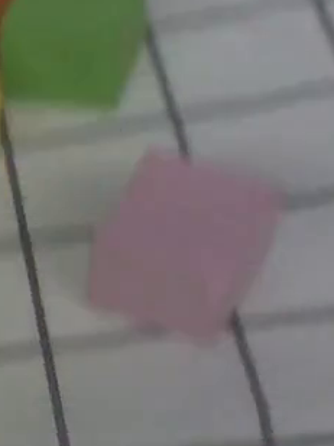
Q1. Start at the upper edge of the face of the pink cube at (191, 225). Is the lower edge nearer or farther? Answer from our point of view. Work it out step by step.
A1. Normal (right, down, forward): x=-0.02, y=-0.62, z=-0.78
Result: nearer

